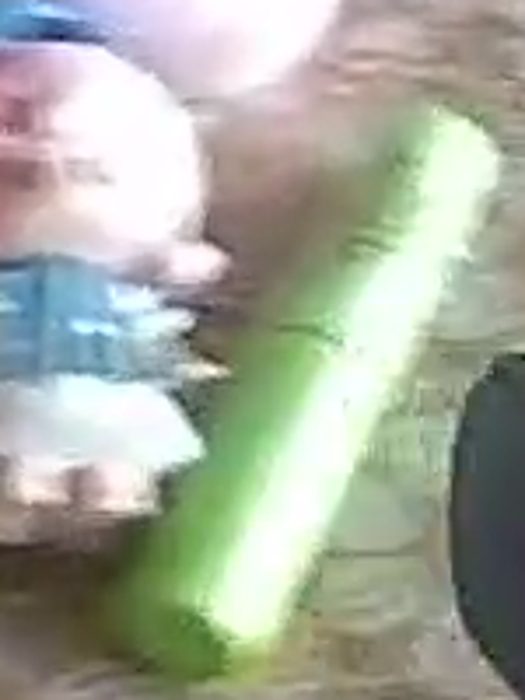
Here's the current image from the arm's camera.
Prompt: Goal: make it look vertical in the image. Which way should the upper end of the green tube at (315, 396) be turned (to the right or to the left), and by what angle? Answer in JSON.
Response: {"turn": "left", "degrees": 28}

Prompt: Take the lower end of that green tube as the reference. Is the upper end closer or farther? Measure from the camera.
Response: farther

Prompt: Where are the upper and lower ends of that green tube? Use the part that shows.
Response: (463, 115) and (161, 673)

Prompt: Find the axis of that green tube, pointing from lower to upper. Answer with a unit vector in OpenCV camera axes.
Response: [0.39, -0.70, 0.59]

